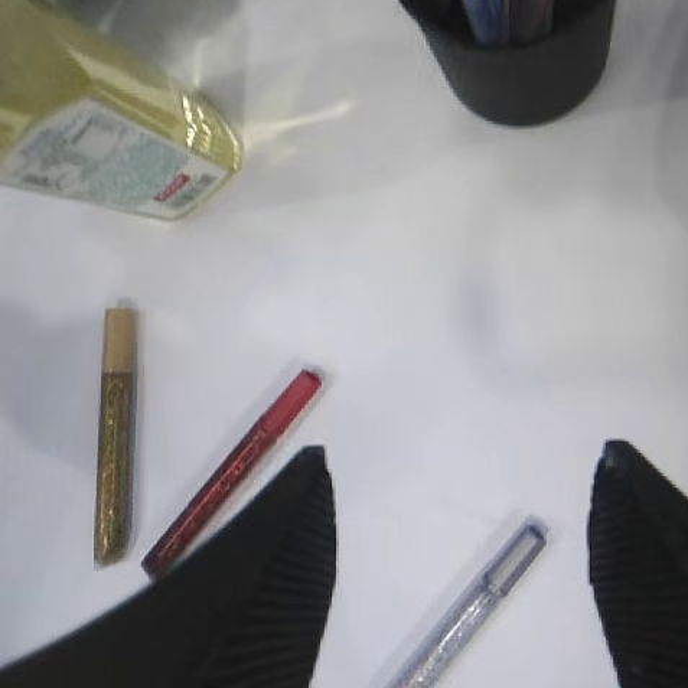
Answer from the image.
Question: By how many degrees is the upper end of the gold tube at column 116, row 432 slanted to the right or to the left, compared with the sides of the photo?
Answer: Right by 2 degrees.

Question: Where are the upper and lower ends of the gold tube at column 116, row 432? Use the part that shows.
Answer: column 121, row 307 and column 110, row 564

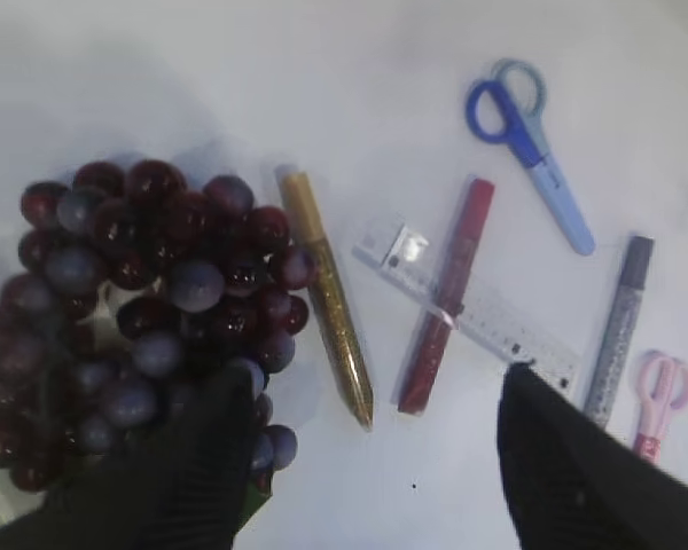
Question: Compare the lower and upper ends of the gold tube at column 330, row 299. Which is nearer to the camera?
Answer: Upper.

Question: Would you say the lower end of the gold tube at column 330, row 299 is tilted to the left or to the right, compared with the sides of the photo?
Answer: Right.

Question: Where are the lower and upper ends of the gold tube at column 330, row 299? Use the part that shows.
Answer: column 367, row 429 and column 294, row 172

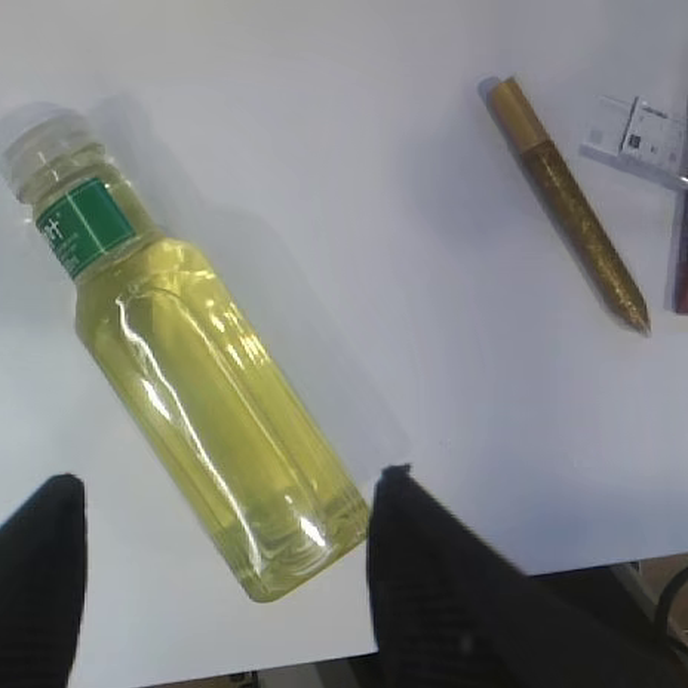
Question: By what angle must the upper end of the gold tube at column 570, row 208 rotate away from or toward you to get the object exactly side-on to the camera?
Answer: Turn it away from me by 7 degrees.

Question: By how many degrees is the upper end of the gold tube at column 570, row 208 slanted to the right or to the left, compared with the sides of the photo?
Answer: Left by 31 degrees.

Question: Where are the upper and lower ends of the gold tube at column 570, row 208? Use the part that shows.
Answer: column 497, row 85 and column 645, row 334

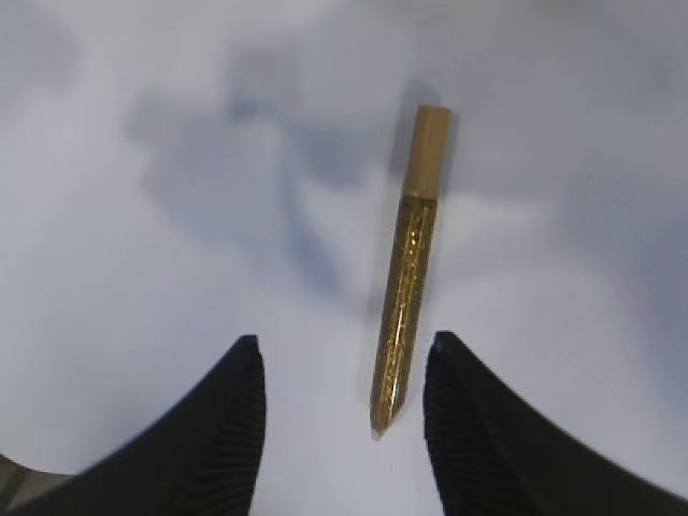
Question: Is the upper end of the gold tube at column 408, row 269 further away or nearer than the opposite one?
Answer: Nearer.

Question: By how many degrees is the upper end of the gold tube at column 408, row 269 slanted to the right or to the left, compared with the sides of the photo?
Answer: Right by 9 degrees.

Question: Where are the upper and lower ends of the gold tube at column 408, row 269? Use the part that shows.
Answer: column 433, row 106 and column 383, row 438

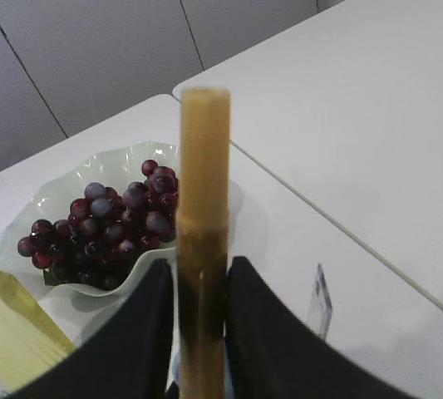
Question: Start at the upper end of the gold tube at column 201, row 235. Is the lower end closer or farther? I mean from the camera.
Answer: Farther.

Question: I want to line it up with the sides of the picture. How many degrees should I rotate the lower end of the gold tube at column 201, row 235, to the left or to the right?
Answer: Turn it right by 1 degree.

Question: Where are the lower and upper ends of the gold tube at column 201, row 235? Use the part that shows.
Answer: column 199, row 398 and column 204, row 89

